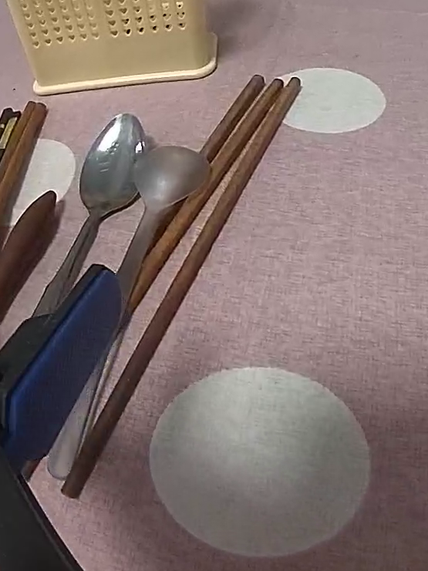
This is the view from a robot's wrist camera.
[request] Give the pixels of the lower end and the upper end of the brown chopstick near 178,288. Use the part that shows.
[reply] 68,496 and 298,78
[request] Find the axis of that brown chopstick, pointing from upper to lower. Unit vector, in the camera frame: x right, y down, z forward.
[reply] [-0.41, 0.80, -0.44]
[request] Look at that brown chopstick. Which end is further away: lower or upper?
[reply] the upper end
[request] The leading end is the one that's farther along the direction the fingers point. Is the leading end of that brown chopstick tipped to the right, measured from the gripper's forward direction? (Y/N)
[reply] Y
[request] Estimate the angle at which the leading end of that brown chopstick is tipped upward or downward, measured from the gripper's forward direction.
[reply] upward by 25 degrees
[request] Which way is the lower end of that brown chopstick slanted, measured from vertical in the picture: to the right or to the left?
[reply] to the left
